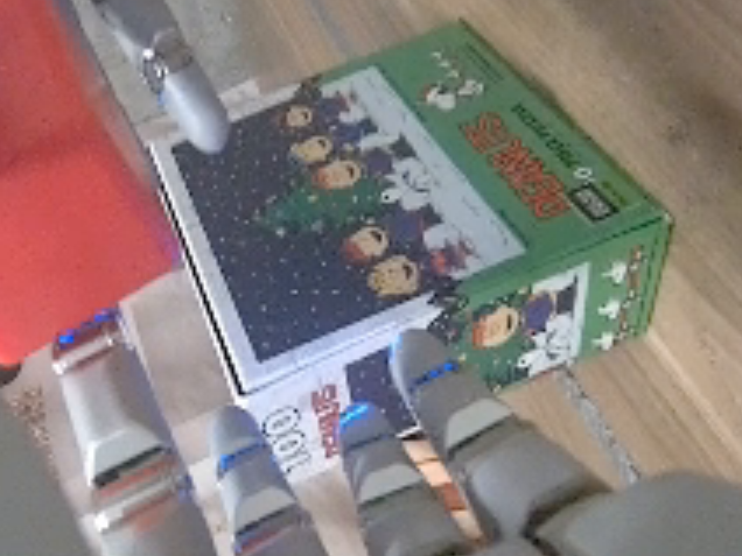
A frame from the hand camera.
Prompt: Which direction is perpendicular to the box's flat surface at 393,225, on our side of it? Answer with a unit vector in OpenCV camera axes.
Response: (-0.12, -0.73, -0.67)

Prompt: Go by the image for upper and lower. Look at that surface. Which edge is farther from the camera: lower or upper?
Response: Upper.

